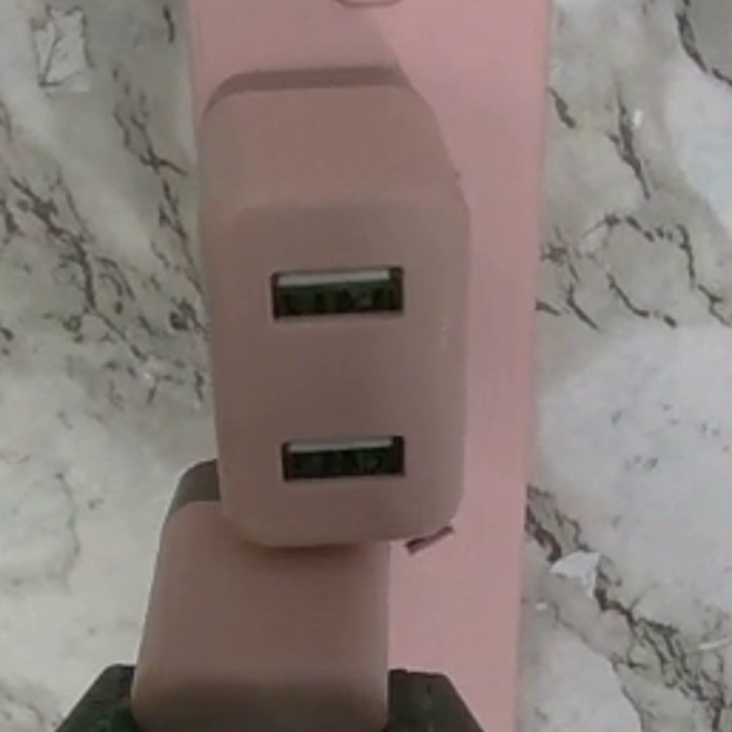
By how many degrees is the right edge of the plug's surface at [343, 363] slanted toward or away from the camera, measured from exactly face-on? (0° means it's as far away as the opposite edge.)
Away from the camera by 5°
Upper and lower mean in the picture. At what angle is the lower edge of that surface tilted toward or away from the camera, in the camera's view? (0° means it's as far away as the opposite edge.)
Away from the camera by 23°
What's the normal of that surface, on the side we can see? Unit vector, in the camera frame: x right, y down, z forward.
[0.10, 0.39, -0.92]
